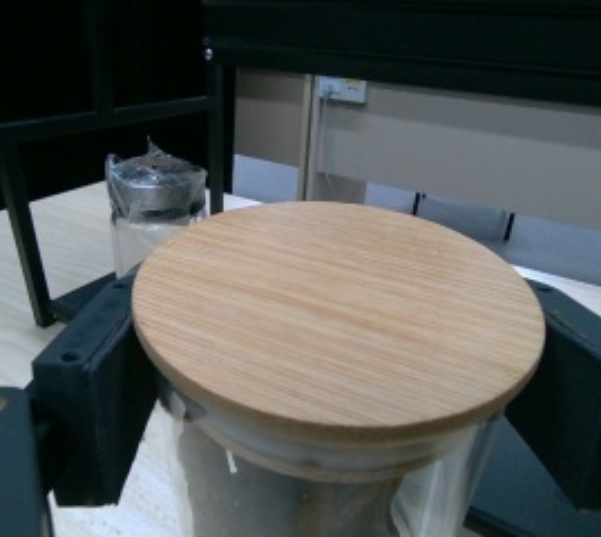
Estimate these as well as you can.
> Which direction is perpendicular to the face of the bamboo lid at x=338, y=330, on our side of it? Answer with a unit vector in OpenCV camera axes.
x=0.05, y=-0.84, z=-0.54
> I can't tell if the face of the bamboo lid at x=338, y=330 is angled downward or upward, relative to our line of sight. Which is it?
Upward.
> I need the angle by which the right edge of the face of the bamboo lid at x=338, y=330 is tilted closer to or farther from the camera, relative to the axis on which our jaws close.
1 degree farther from the camera.
